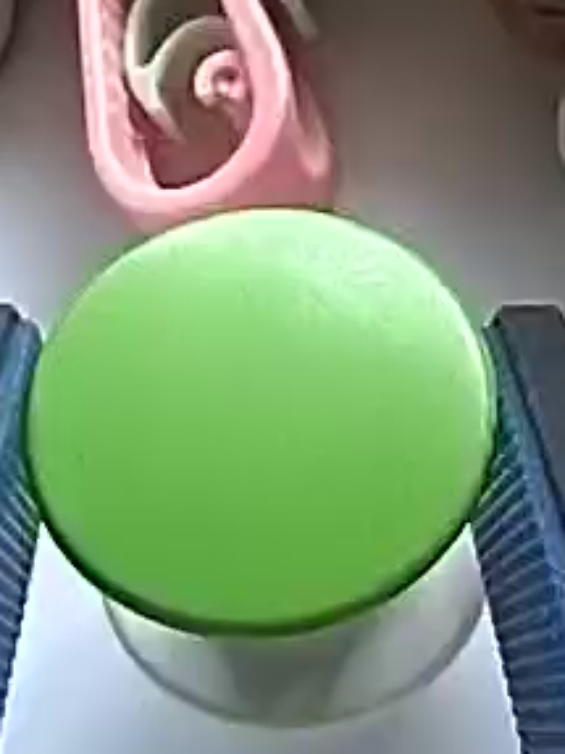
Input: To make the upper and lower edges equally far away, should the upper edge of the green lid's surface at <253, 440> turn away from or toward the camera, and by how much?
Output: Turn it 24° toward the camera
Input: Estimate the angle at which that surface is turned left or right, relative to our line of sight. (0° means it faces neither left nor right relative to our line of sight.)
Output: 8° left
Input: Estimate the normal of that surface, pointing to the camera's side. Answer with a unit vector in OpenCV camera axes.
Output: (-0.11, -0.43, -0.89)
